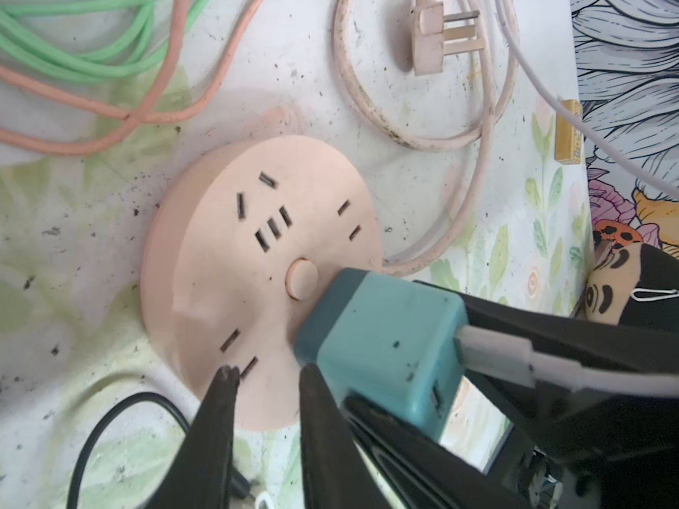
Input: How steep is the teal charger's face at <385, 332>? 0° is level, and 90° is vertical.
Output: 81 degrees
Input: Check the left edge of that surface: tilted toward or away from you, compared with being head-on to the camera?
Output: away from me
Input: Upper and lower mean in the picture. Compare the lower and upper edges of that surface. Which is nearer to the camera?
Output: the lower edge
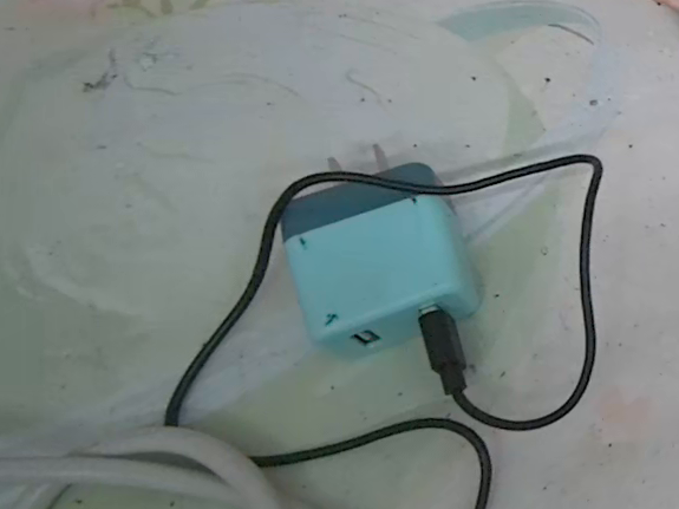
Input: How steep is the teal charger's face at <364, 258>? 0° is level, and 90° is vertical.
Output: 5 degrees
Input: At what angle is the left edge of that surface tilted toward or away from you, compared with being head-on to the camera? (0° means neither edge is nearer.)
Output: away from me by 21 degrees
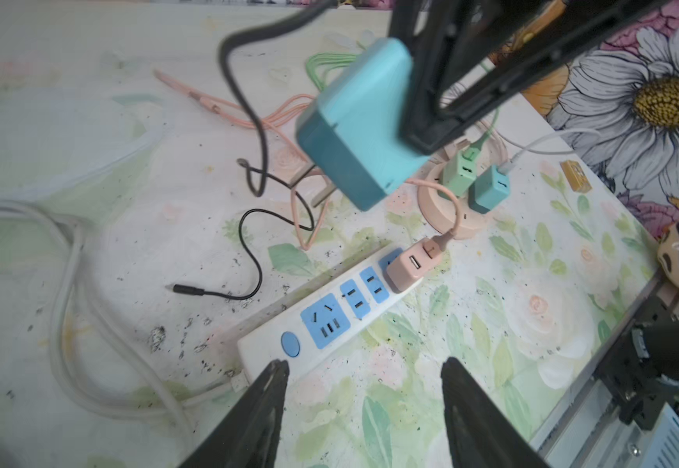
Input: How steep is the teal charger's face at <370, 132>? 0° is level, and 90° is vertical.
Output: 59 degrees
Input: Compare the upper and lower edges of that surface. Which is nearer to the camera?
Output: the upper edge
